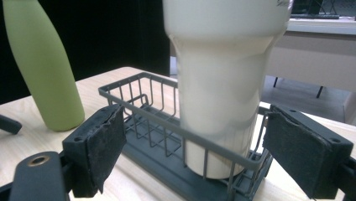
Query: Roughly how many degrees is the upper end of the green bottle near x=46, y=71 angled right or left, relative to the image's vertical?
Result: 23° left
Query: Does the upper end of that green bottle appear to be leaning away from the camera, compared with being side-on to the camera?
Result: no
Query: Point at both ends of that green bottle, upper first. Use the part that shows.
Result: x=15, y=0 and x=70, y=128
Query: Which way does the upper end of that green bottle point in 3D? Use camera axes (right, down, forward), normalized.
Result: x=-0.05, y=-0.87, z=-0.49
